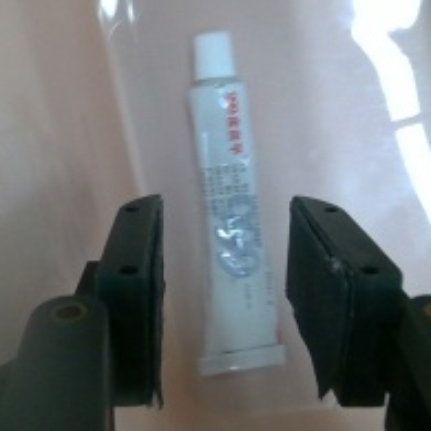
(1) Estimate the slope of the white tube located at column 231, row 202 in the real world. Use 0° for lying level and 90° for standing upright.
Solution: 0°
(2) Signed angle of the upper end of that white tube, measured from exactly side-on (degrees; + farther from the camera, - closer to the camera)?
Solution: -7
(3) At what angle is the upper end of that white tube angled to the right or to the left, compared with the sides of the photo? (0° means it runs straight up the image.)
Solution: 7° to the left
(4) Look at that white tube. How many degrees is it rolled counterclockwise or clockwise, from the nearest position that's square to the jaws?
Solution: 8° counterclockwise
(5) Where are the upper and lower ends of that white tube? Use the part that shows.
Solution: column 211, row 33 and column 250, row 371
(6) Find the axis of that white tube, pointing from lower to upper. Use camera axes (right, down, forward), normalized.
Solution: [-0.12, -0.98, -0.13]
